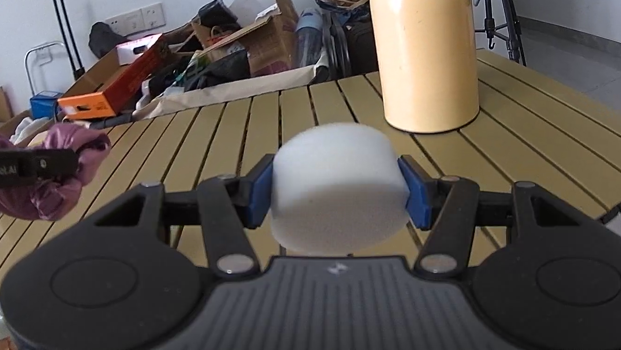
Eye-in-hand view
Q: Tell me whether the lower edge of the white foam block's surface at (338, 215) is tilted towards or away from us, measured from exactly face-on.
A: away
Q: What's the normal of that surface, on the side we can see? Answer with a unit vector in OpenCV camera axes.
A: (0.06, 0.63, -0.77)
